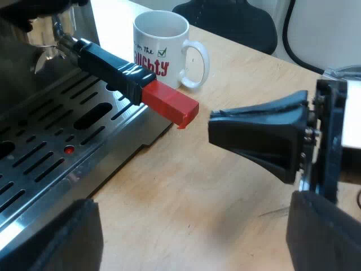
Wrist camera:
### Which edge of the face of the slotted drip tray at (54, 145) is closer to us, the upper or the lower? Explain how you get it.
Normal (right, down, forward): [0.09, -0.71, -0.70]
Result: the lower edge

